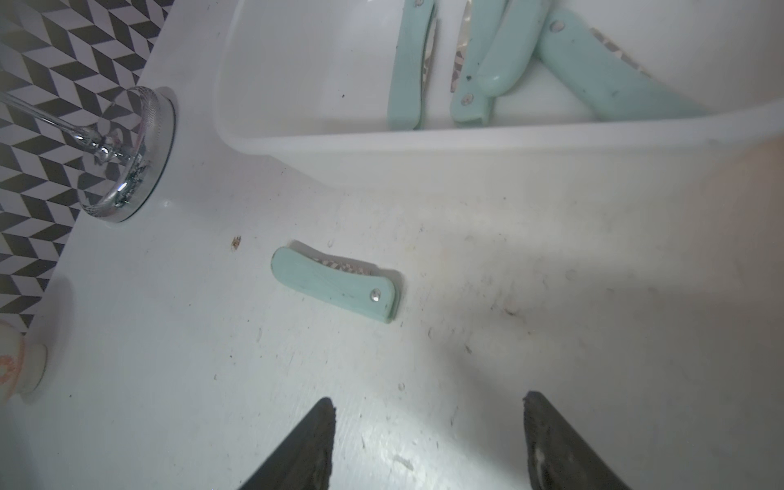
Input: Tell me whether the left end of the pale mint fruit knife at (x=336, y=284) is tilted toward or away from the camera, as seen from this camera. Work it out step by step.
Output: Ends: left (x=270, y=261); right (x=396, y=305)
Axis, right to left (right, down, forward): [-0.86, -0.19, 0.48]
Result: Away from the camera.
